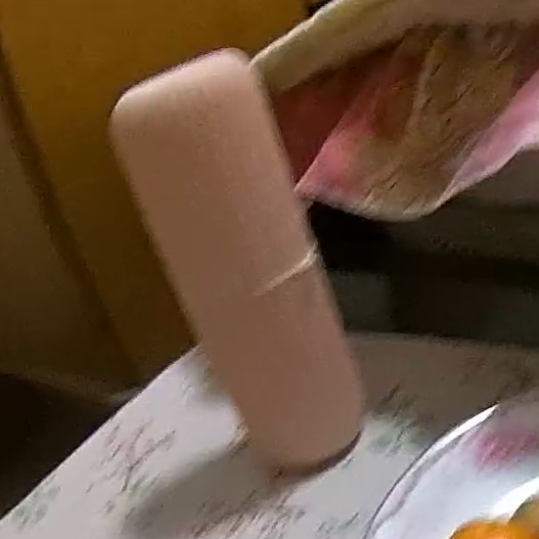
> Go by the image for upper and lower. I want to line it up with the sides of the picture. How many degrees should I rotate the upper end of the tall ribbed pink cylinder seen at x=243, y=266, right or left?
Turn it 22 degrees right
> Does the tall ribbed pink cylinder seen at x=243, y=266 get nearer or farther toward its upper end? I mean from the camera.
Nearer
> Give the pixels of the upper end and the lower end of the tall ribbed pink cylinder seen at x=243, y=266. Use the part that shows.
x=170, y=69 and x=326, y=466
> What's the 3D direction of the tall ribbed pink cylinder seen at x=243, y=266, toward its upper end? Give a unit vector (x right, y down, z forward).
(-0.35, -0.87, -0.34)
